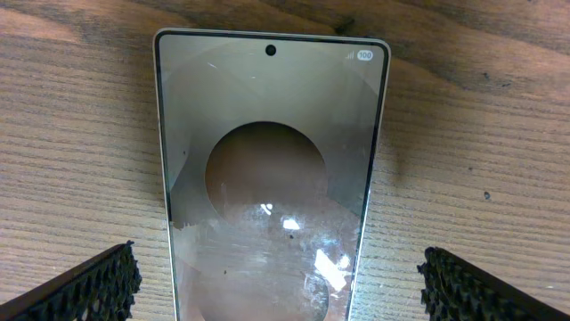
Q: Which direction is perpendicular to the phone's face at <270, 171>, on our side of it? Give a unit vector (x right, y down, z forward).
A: x=0.00, y=0.31, z=-0.95
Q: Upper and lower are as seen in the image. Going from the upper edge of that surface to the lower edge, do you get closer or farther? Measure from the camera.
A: farther
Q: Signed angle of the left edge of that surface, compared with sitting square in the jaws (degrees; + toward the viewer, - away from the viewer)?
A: 0
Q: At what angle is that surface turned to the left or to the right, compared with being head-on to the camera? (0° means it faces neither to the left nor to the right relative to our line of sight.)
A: to the left by 3°
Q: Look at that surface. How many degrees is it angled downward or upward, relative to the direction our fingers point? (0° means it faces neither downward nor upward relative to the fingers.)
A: upward by 8°
